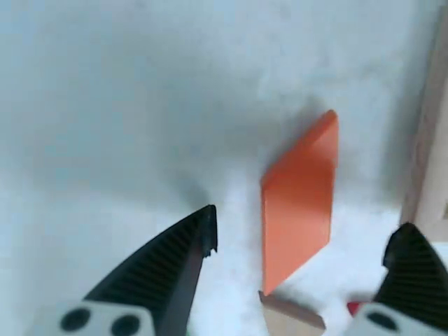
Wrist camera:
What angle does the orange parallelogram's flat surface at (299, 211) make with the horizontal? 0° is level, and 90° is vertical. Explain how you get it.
Normal (right, down, forward): (0.06, 0.39, -0.92)
Up: (0.01, 0.38, -0.93)
Result: 3°
